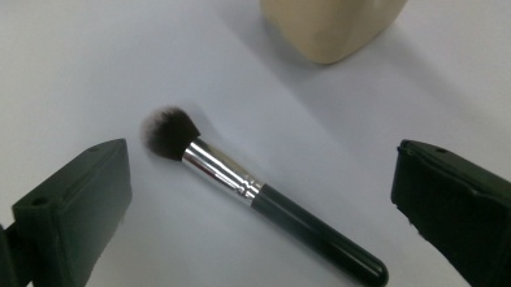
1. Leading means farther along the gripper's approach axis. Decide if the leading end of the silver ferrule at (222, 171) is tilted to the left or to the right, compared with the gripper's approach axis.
Left.
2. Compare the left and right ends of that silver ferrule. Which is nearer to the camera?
Right.
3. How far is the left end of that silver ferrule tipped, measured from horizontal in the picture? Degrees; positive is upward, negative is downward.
35
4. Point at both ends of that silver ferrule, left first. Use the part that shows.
(187, 147) and (256, 195)
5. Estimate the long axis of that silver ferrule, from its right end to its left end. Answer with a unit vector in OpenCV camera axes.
[-0.83, -0.54, 0.13]
